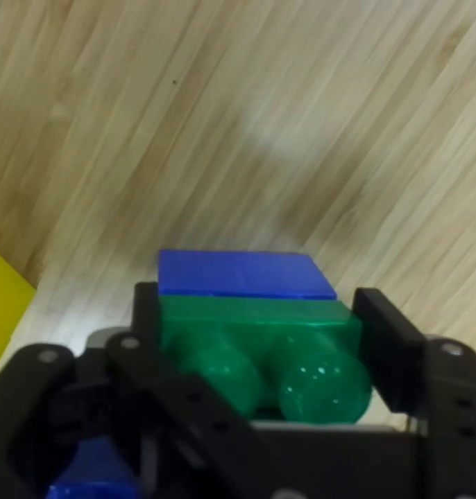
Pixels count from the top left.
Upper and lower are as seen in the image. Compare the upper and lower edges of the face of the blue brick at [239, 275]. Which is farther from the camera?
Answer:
The upper edge
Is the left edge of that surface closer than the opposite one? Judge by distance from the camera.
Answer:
Yep
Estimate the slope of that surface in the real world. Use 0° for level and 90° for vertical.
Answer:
85°
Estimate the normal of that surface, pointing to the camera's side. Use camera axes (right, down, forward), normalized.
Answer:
(0.09, -0.95, -0.29)
